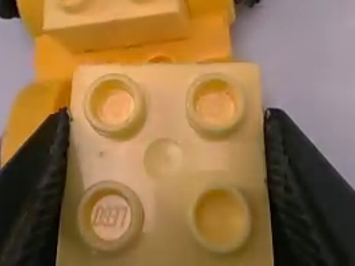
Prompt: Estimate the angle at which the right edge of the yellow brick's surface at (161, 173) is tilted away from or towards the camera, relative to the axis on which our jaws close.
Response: 6° towards

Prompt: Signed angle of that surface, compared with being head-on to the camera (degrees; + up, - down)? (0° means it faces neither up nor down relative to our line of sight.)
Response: 4

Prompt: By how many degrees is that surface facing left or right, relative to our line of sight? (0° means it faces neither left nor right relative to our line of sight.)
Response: 7° left

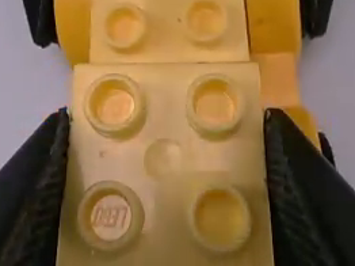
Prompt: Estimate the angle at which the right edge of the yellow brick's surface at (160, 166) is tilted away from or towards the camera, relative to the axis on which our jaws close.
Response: 3° towards

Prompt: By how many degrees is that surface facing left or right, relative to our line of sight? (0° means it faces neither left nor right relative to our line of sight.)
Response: 5° left

